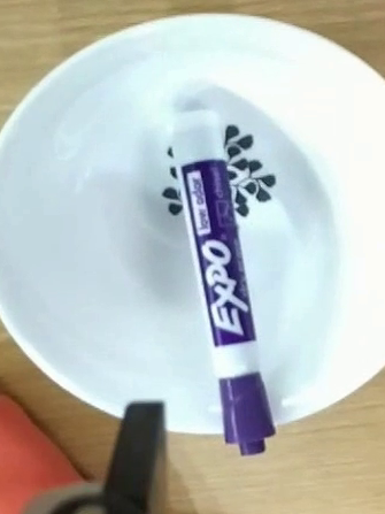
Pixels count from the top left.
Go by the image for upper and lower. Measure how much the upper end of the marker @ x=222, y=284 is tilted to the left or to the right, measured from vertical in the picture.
Left by 10 degrees.
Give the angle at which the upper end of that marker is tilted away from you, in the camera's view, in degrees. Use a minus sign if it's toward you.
0
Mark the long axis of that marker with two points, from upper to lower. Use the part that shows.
x=192, y=109 and x=252, y=453
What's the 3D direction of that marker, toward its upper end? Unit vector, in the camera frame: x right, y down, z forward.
x=-0.17, y=-0.98, z=0.04
